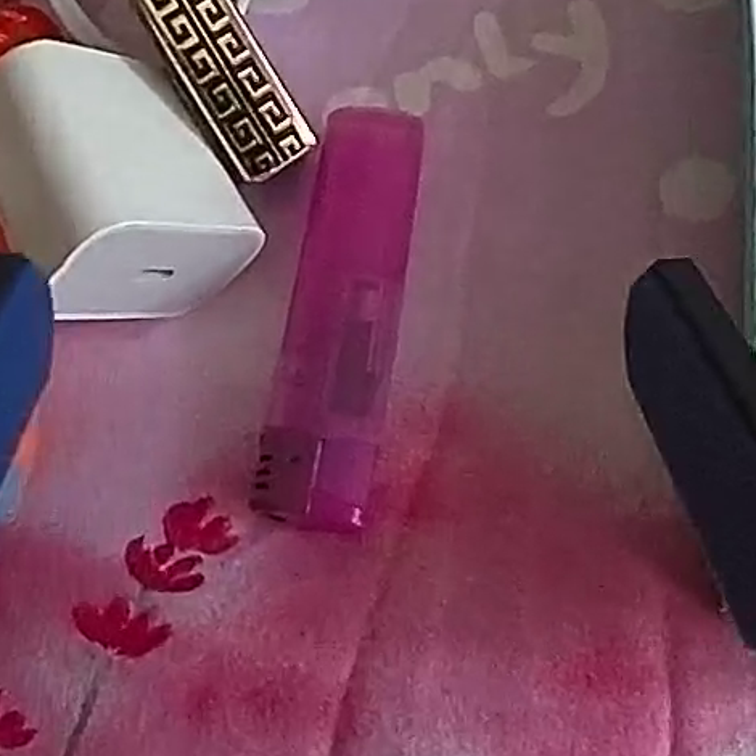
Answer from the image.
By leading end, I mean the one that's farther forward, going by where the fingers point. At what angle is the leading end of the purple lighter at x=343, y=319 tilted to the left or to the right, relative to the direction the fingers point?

11° right

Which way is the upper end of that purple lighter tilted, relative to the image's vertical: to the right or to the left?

Right

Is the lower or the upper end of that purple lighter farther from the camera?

Upper

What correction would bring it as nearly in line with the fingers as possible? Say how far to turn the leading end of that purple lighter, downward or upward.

Turn it 34° down

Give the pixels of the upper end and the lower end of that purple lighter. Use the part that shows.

x=377, y=106 and x=307, y=530

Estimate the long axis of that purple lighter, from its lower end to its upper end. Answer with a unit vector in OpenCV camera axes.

(0.13, -0.93, 0.33)

